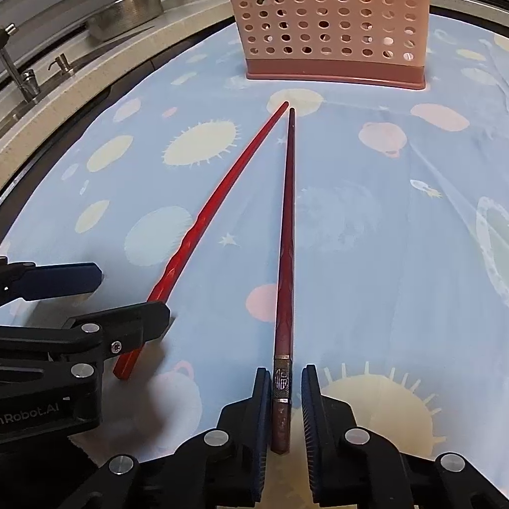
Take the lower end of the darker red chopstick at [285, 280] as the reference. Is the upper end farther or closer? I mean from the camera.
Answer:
Farther.
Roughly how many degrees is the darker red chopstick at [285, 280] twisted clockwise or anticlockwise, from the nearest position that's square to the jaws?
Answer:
2° clockwise.
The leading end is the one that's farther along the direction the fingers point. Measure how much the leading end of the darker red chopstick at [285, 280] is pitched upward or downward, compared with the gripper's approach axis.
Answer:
48° up.
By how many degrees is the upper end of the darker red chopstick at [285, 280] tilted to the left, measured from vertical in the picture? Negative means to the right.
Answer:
-2
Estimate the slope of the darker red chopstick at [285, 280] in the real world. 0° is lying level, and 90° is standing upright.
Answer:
1°.
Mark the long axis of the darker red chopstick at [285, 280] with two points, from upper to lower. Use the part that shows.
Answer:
[292, 107] and [279, 454]
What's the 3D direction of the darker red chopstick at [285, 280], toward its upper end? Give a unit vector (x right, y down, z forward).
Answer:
x=0.08, y=-0.81, z=0.57
